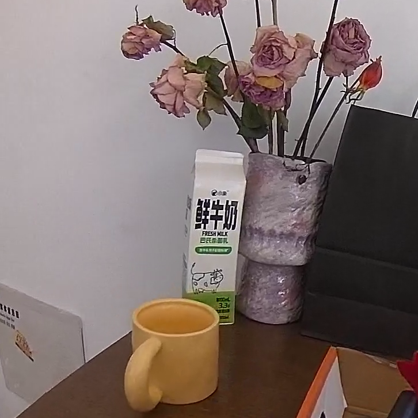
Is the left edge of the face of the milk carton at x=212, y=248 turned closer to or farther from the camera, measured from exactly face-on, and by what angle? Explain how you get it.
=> Normal (right, down, forward): x=0.14, y=0.15, z=-0.98
Result: Closer by 9°
